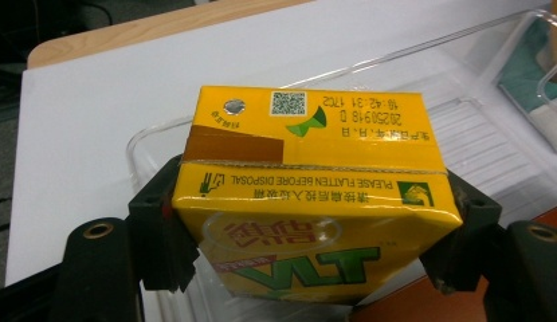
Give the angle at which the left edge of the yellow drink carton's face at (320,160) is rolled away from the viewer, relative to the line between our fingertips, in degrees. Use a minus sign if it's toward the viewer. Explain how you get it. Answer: Normal (right, down, forward): x=0.00, y=-0.50, z=-0.87
Line between the fingertips: x=1.00, y=0.00, z=0.02
Result: 1
